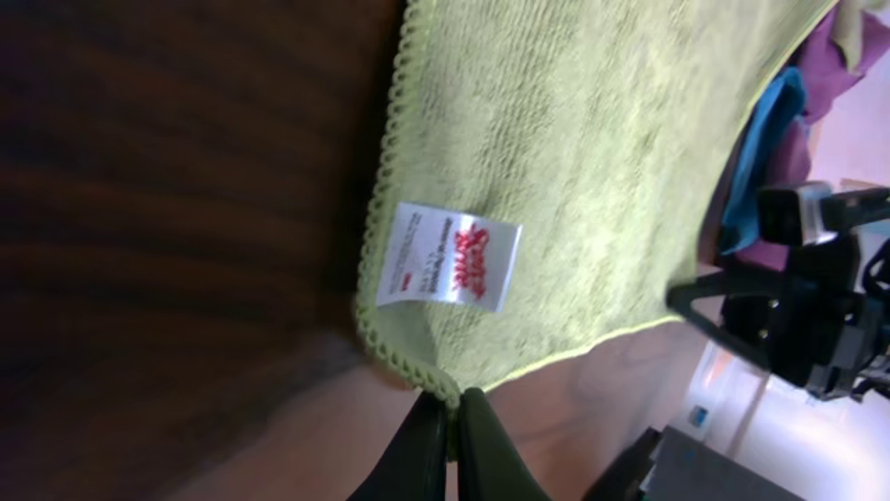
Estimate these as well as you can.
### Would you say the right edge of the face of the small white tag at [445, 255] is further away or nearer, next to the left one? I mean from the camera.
Further away

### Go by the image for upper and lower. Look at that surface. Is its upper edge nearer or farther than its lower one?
Nearer

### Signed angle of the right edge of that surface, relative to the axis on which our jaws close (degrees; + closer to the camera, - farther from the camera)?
-47

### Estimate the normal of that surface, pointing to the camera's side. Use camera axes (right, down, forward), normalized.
[0.72, 0.24, -0.64]

